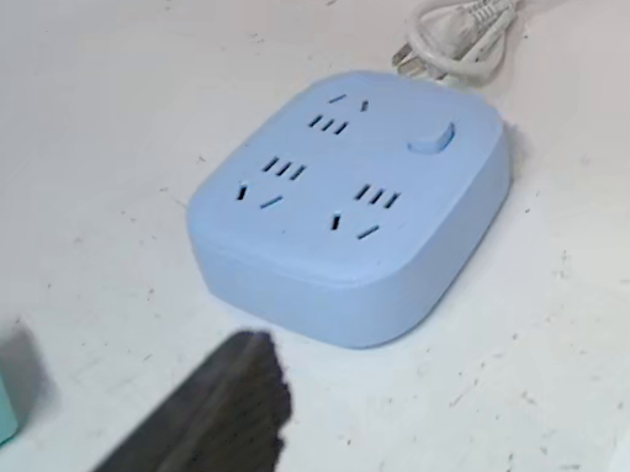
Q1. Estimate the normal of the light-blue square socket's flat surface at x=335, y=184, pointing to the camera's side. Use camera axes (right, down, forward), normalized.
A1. x=-0.24, y=-0.71, z=-0.66

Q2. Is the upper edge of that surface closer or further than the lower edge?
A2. Further

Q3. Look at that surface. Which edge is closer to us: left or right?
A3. The right edge

